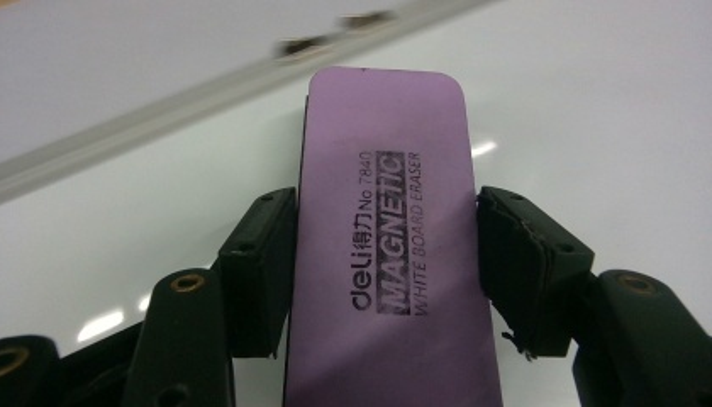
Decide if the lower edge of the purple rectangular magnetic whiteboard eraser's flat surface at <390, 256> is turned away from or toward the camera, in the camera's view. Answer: Toward the camera
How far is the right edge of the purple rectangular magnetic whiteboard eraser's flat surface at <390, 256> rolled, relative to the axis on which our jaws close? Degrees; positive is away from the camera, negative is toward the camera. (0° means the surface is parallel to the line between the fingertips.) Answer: 3
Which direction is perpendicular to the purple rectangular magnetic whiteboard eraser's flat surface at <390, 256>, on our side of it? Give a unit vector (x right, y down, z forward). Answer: (0.06, -0.40, -0.91)
